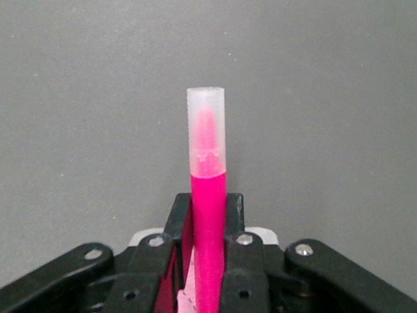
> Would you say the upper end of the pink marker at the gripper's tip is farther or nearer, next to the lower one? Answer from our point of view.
Nearer
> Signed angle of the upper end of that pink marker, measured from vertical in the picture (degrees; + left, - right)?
1
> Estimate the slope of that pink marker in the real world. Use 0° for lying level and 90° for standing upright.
35 degrees
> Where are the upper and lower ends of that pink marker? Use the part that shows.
(206, 88) and (209, 312)
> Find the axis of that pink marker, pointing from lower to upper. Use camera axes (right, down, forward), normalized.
[-0.02, -0.97, -0.24]
